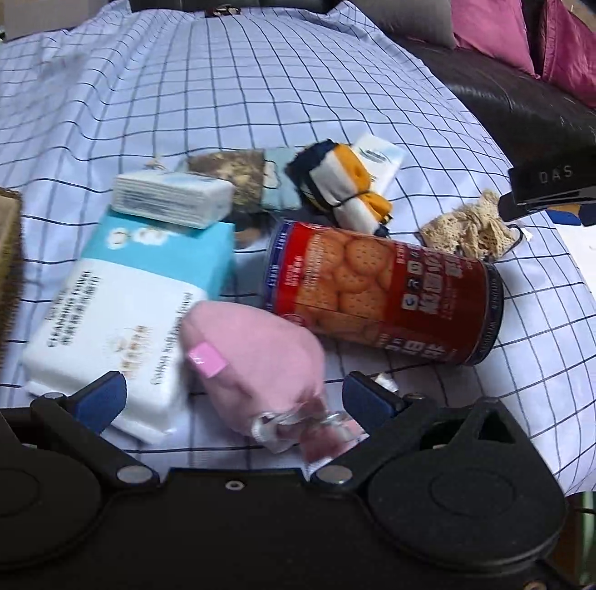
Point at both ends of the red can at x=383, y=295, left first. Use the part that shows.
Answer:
x=264, y=267 and x=500, y=325
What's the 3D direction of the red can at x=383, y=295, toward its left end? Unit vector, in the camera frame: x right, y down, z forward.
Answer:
x=-0.96, y=-0.23, z=0.13
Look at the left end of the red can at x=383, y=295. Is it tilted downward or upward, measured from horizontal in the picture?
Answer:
up
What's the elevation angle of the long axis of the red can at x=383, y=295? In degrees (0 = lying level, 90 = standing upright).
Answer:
10°
